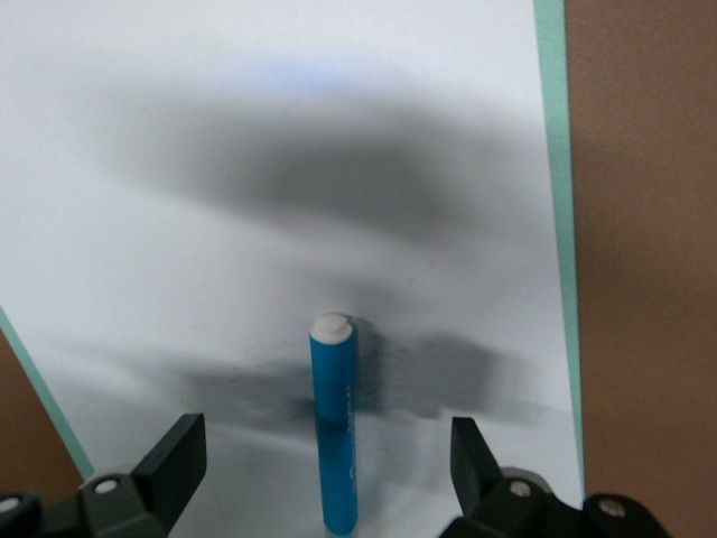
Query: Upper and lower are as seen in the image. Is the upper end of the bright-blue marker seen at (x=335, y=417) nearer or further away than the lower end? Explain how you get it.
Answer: Ends: upper (x=332, y=314); lower (x=338, y=535)
Axis, lower to upper (right, down, forward): [0.00, -0.94, -0.35]
Result: nearer
